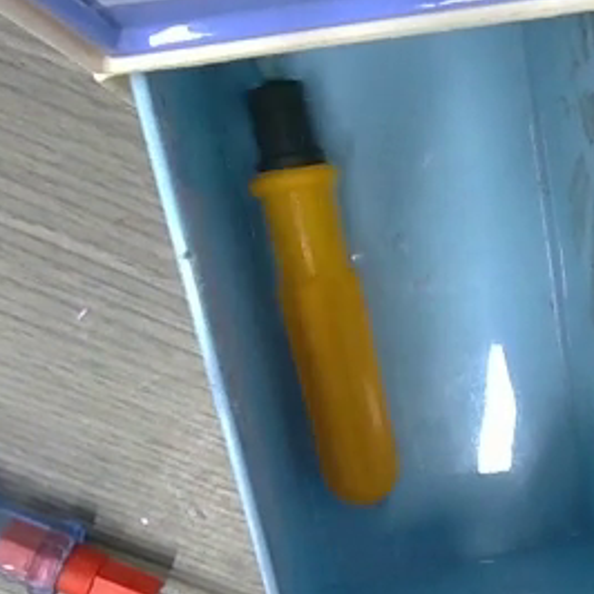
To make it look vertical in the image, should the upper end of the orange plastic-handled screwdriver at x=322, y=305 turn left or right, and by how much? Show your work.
Ends: upper x=267, y=81; lower x=371, y=504
Result: turn it 14° right
